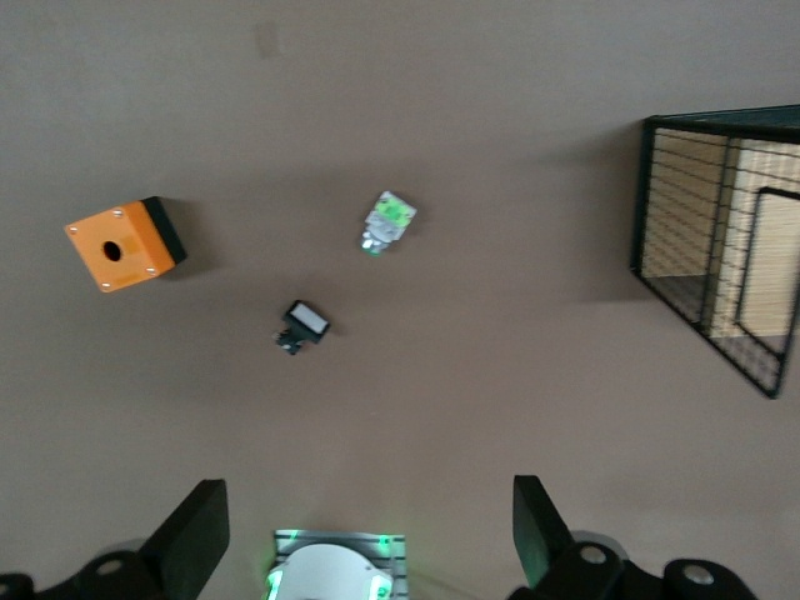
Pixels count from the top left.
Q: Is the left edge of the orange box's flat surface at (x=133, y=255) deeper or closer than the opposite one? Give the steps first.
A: Normal (right, down, forward): (-0.10, 0.37, -0.92)
Result: Deeper.
